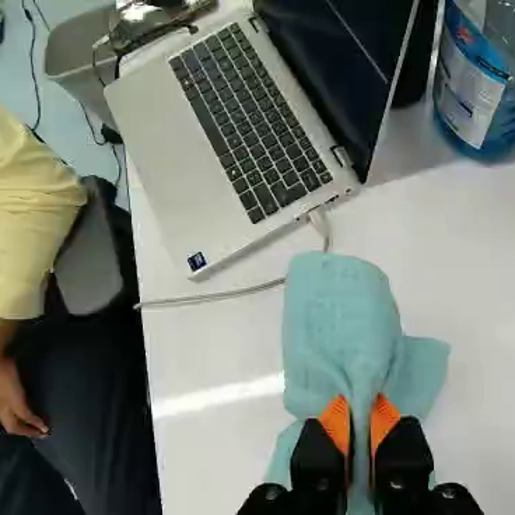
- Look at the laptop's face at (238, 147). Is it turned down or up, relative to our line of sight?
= up
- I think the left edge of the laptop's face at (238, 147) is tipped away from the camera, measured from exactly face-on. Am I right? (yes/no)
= yes
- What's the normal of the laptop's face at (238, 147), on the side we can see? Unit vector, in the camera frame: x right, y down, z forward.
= (-0.37, -0.41, -0.84)
